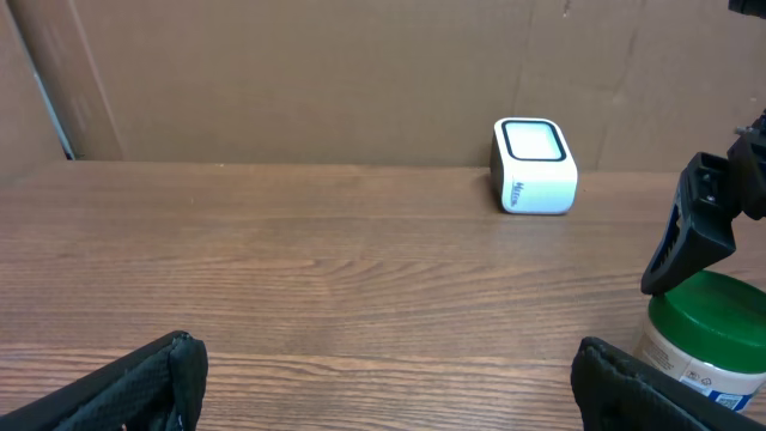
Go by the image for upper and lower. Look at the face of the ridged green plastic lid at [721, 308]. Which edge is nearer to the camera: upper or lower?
lower
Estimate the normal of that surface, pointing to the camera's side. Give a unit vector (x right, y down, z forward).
(0.01, -0.88, -0.48)
